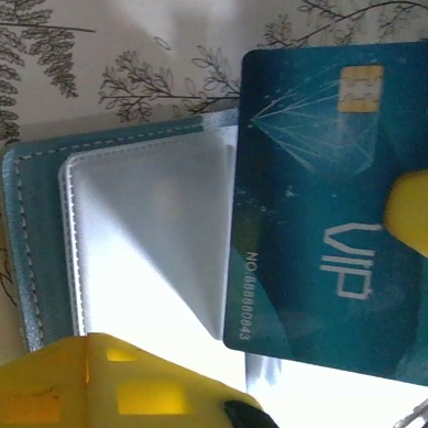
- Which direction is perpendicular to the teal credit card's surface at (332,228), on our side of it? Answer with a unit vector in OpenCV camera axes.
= x=-0.18, y=0.20, z=-0.96
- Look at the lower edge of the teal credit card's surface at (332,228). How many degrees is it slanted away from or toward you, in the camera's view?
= 13° away from me
